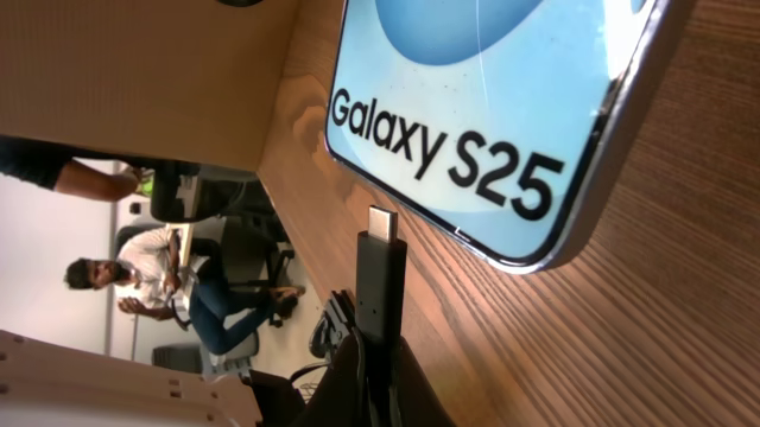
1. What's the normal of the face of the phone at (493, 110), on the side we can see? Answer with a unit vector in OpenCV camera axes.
(-0.79, 0.02, -0.61)
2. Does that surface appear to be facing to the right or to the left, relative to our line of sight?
To the left
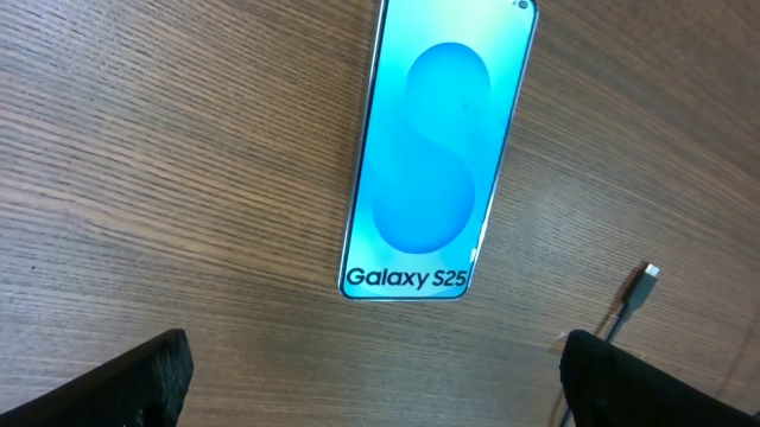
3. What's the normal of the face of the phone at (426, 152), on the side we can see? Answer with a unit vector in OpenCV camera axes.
(0.29, 0.30, -0.91)
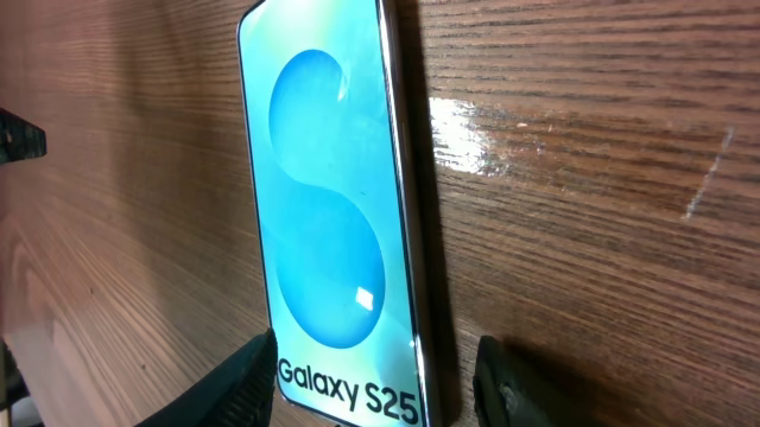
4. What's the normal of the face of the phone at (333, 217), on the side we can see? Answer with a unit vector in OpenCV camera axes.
(-0.59, 0.09, -0.80)
